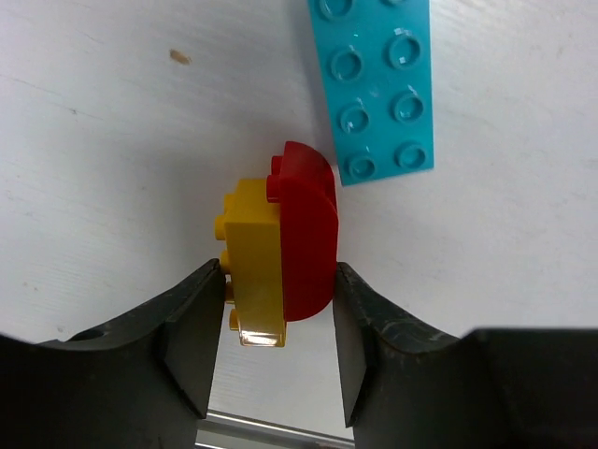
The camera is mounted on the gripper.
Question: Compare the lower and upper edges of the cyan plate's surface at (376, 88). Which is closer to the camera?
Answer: the upper edge

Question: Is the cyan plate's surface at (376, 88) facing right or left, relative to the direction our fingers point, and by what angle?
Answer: left by 3 degrees

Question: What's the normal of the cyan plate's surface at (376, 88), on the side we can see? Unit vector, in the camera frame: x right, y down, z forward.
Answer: x=-0.04, y=0.57, z=-0.82

